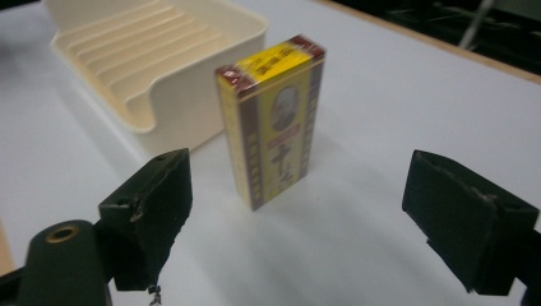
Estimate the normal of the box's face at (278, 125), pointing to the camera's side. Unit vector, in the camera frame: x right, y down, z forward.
[0.61, 0.62, -0.50]
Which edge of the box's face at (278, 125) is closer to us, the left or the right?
The left edge.
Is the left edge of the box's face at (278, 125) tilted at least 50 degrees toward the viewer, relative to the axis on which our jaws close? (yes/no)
No.
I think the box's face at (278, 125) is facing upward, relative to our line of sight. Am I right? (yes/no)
No.
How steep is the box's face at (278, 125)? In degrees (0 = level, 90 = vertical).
89 degrees.
